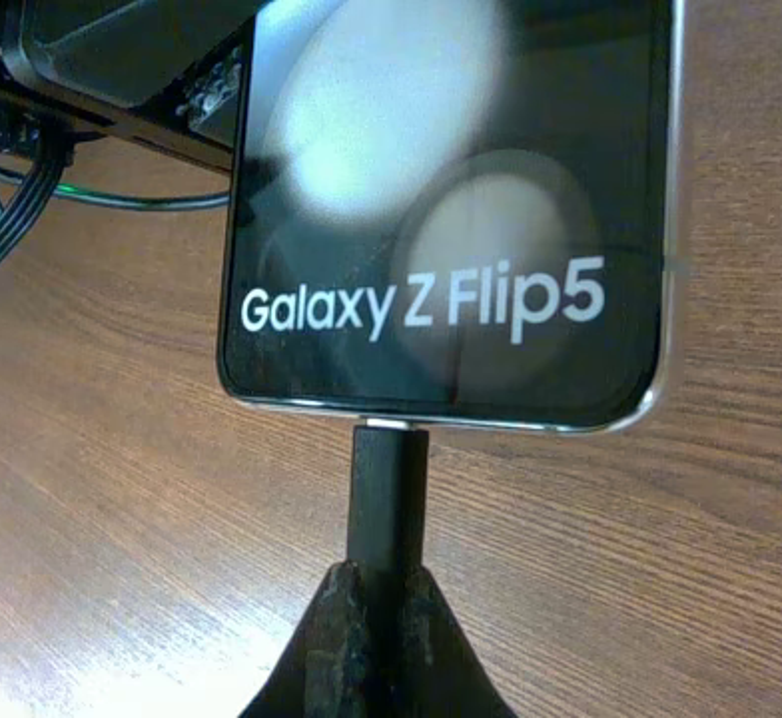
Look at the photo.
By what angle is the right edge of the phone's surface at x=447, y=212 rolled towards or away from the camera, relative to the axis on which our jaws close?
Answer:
towards the camera by 32°
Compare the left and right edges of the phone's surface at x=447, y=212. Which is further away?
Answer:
the left edge
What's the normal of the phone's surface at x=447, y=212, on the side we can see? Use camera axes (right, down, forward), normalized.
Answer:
(-0.53, -0.06, -0.85)
